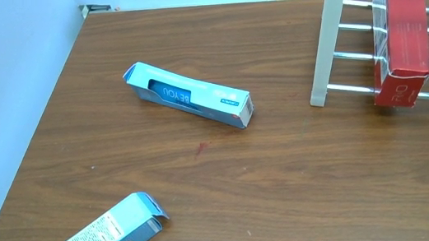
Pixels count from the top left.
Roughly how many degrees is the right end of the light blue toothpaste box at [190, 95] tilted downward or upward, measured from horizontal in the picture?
17 degrees downward
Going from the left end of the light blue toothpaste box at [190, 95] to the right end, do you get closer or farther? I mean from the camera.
closer
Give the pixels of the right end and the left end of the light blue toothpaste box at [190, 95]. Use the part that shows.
[252, 114] and [123, 75]
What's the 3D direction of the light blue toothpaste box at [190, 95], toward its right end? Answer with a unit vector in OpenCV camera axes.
x=0.85, y=0.27, z=-0.46
